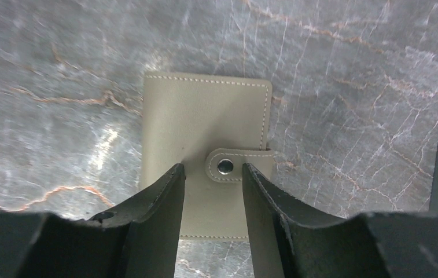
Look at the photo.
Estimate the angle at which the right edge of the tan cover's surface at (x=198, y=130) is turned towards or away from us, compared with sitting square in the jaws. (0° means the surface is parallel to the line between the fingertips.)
Away from us by 2°
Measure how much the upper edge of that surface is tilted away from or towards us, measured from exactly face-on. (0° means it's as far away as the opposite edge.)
Towards us by 7°
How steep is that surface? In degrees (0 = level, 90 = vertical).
2°
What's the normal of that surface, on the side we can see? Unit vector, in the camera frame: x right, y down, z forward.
[0.05, 0.15, -0.99]
